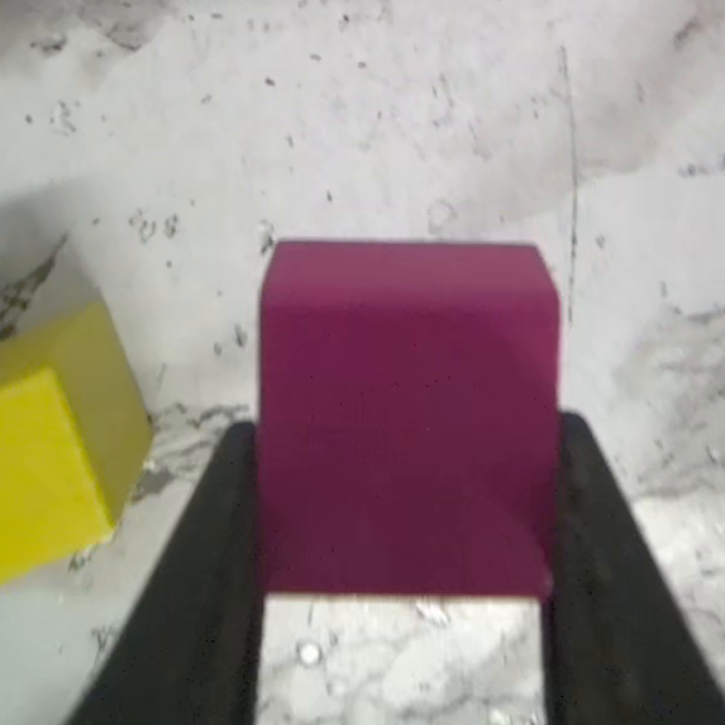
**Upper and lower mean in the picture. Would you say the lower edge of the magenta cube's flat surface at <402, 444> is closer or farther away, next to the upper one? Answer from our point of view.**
farther away

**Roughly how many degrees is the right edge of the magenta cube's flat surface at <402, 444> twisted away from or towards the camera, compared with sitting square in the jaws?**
0 degrees

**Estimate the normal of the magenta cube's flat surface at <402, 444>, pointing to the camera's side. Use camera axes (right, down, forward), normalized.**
x=-0.01, y=0.43, z=-0.90

